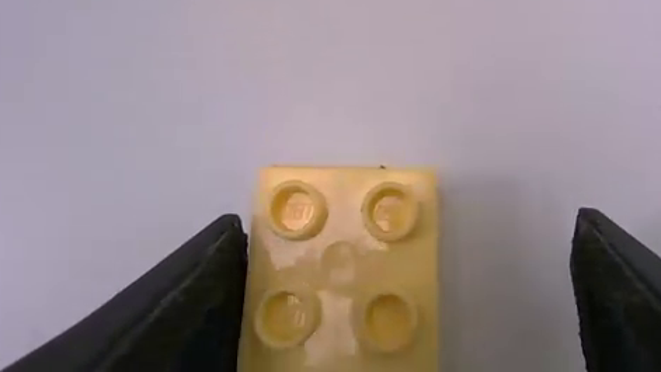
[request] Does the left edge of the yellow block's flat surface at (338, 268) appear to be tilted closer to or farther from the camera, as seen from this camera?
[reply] Farther
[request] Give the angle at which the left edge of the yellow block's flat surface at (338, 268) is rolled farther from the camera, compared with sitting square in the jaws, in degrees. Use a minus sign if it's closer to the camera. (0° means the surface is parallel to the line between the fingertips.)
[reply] 3
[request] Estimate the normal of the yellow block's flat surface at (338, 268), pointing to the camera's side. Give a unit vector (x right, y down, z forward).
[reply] (-0.19, -0.16, -0.97)
